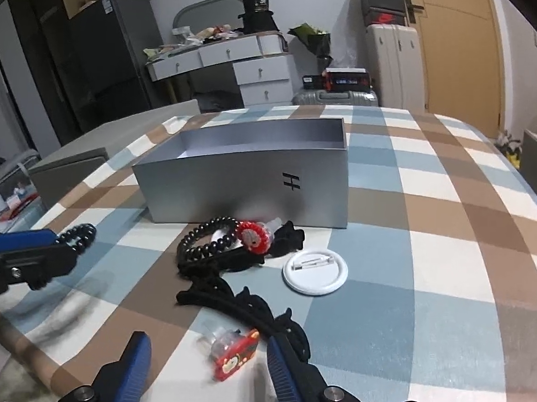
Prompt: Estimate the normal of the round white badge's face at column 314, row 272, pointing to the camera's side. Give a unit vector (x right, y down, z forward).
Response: x=-0.10, y=-0.87, z=-0.48

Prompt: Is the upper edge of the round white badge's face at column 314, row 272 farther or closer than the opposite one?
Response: Farther

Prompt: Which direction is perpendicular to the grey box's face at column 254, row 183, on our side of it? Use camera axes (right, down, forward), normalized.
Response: x=-0.24, y=0.49, z=-0.84

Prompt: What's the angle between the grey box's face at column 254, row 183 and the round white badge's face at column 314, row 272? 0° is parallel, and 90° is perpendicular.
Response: 90°

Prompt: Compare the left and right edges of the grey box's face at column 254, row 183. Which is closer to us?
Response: Right

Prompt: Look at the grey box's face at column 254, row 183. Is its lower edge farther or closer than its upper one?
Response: Farther

